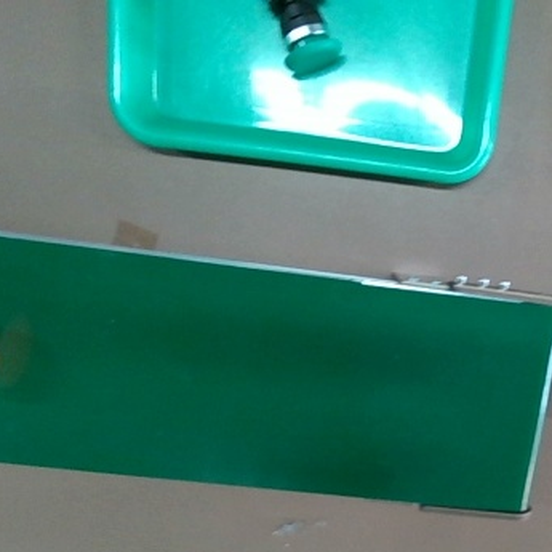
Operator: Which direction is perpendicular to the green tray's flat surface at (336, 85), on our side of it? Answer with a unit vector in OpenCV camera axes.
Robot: [-0.17, 0.08, -0.98]
